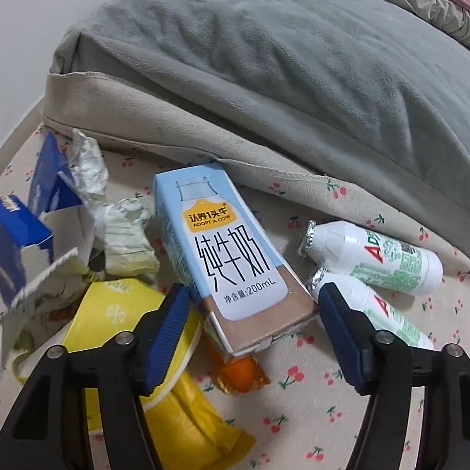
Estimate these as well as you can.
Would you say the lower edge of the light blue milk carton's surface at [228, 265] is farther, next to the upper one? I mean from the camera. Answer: No
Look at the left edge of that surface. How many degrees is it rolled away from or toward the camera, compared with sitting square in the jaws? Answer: 7 degrees toward
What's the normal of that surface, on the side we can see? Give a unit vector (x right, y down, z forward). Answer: (0.06, -0.58, -0.81)
